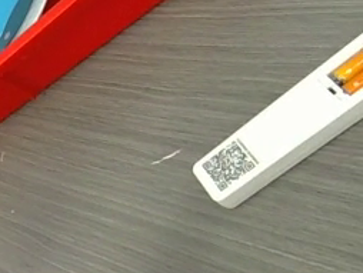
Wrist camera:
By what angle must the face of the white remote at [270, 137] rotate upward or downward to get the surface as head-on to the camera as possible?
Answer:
Turn it down by 21°
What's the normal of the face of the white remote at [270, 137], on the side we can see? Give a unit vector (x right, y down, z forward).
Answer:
[-0.46, -0.34, -0.82]
